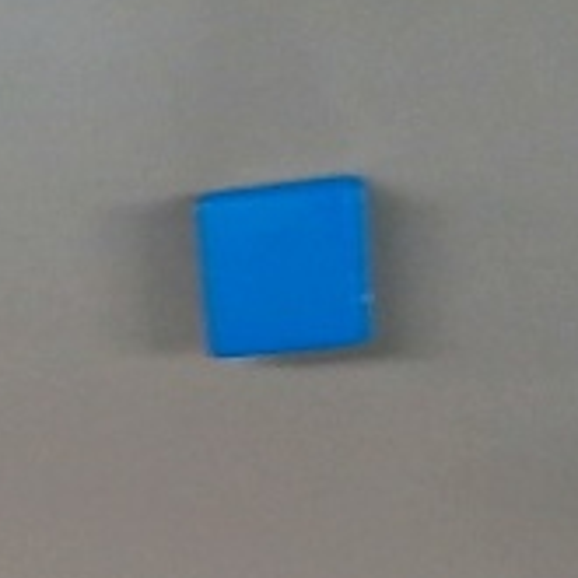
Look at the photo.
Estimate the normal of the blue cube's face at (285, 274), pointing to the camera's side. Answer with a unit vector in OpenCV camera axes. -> (-0.03, 0.15, -0.99)
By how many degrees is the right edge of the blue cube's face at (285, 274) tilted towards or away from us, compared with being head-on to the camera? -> 2 degrees towards.
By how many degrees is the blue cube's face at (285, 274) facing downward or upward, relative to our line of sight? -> 8 degrees down.
